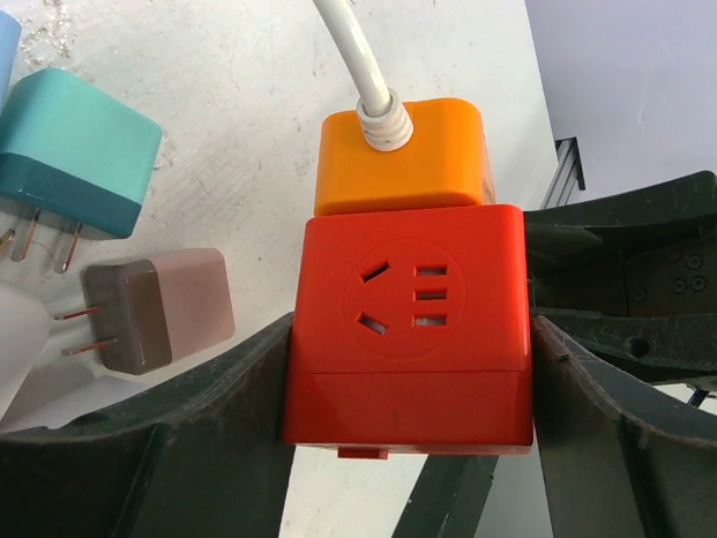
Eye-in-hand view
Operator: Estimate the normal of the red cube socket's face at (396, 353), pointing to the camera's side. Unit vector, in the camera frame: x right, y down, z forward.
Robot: (-0.25, -0.33, -0.91)
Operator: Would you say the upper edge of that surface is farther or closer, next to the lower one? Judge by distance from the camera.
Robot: Farther.
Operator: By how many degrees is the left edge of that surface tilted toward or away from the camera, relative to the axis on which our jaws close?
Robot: 6° away.
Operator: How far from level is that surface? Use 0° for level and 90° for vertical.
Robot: 68°.
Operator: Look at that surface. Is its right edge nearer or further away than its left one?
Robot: Nearer.
